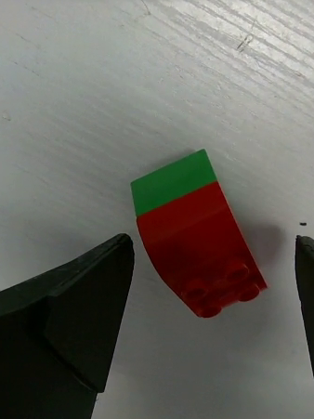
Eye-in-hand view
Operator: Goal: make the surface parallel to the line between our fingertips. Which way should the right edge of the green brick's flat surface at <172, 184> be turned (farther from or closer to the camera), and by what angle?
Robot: turn it farther from the camera by 18°
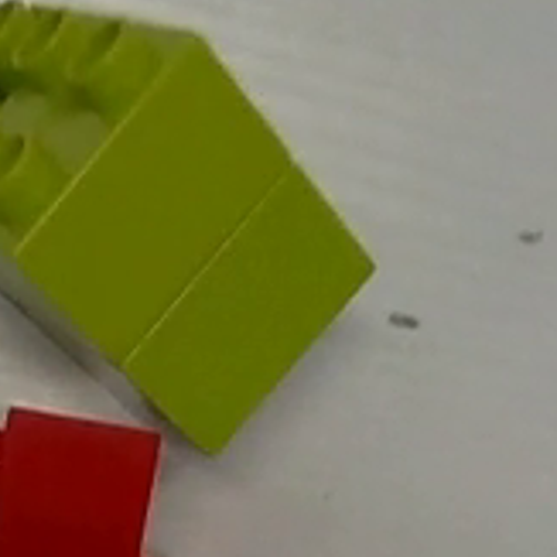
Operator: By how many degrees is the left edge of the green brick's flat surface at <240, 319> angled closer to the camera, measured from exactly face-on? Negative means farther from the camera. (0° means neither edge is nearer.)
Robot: 31
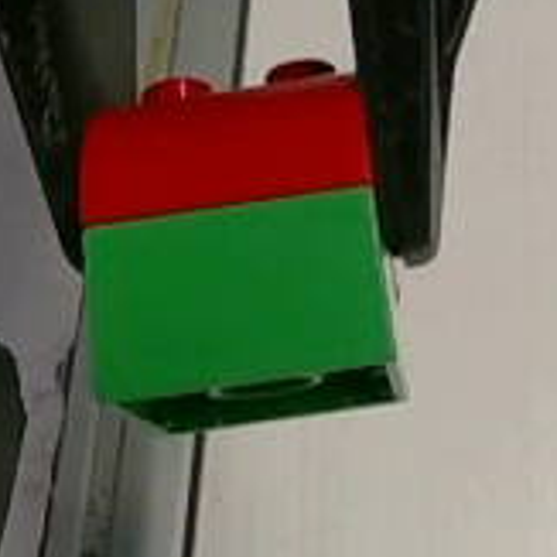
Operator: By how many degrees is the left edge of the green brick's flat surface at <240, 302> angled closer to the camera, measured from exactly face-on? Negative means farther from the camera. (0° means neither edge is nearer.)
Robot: -11
